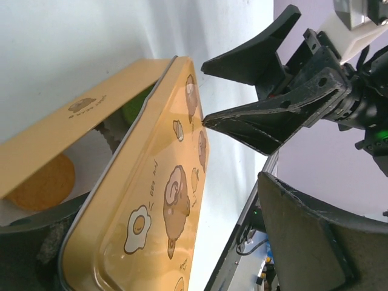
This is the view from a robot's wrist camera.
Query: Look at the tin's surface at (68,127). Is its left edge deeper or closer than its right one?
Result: deeper
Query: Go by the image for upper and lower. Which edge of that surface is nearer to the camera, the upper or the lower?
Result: lower
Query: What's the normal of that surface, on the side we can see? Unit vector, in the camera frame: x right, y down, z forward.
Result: (-0.16, -0.78, -0.60)
